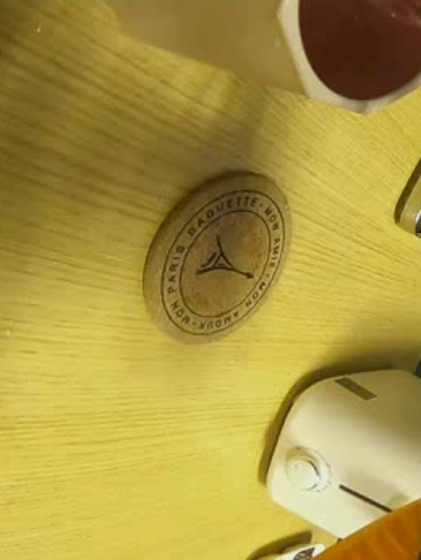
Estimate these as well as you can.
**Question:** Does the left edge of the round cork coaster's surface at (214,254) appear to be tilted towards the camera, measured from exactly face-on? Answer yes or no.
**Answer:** yes

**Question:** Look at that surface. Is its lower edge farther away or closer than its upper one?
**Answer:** farther away

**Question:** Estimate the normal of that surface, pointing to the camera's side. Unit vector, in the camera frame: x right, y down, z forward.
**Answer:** (0.63, 0.35, -0.69)

